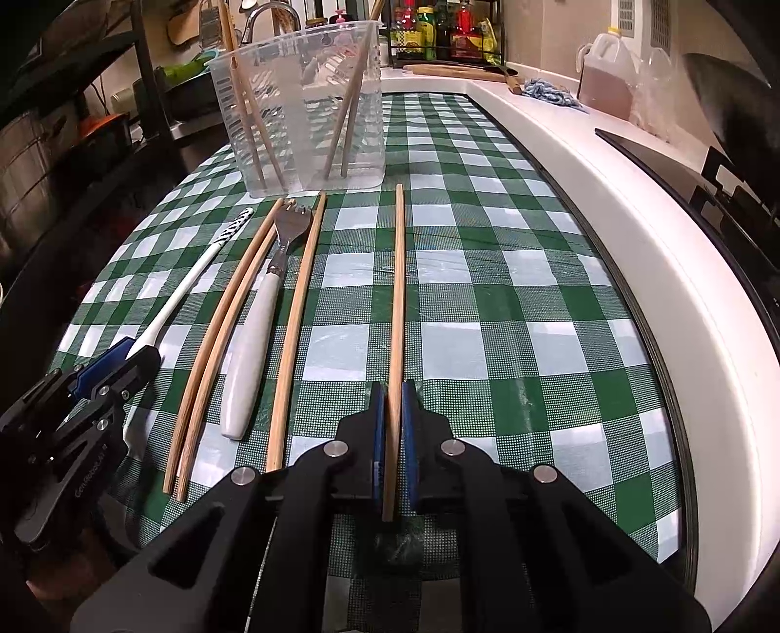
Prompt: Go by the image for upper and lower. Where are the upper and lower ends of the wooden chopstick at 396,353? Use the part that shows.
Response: 402,183 and 389,521

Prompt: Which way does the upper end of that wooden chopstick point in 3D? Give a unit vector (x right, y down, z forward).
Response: [0.04, -0.79, 0.62]

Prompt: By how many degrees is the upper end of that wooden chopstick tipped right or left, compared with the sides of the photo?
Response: Right by 2°.

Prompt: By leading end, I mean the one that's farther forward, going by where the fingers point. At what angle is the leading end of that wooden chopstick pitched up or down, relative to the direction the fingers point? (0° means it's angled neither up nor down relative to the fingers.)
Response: Up by 38°.

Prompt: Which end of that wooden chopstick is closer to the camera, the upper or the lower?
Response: The lower end.

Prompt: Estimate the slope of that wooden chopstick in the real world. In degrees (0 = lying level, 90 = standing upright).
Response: 0°.

